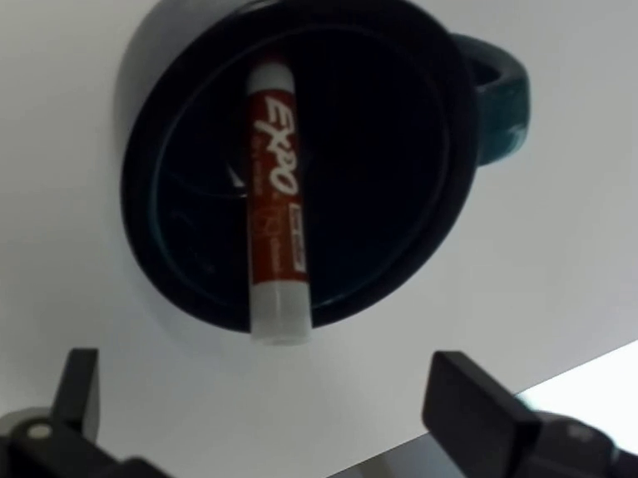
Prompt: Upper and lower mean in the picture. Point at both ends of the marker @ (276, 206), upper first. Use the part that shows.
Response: (266, 58) and (285, 344)

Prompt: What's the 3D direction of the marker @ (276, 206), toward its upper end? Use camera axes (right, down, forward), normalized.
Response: [-0.09, -0.96, 0.28]

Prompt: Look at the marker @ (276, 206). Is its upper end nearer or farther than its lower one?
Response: farther

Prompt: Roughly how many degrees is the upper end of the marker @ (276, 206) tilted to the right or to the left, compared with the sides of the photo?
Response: to the left by 4°

